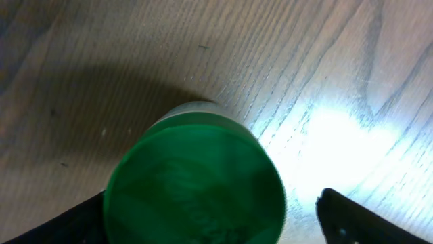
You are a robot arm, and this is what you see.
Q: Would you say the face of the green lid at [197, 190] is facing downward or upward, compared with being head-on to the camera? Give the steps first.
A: Normal (right, down, forward): x=0.06, y=0.13, z=-0.99
Result: down
